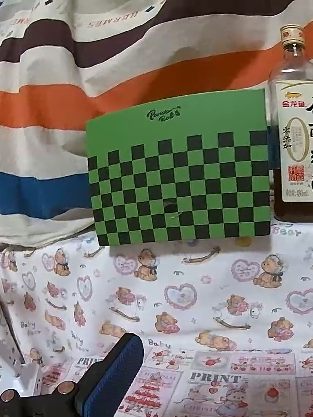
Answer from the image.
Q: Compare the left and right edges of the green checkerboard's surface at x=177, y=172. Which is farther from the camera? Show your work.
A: Normal (right, down, forward): (-0.35, 0.16, -0.92)
Result: the left edge
